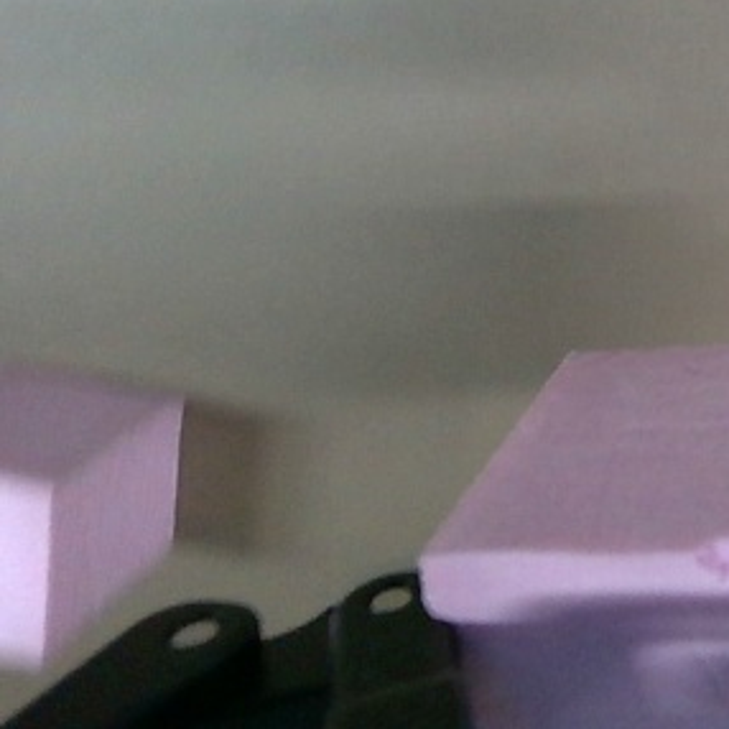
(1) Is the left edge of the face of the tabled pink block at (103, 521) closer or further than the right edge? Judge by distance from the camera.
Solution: Closer
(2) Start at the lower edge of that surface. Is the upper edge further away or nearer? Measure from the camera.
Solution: Nearer
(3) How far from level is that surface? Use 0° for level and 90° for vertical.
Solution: 90°
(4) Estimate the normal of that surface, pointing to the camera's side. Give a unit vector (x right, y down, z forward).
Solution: (0.91, 0.19, -0.37)
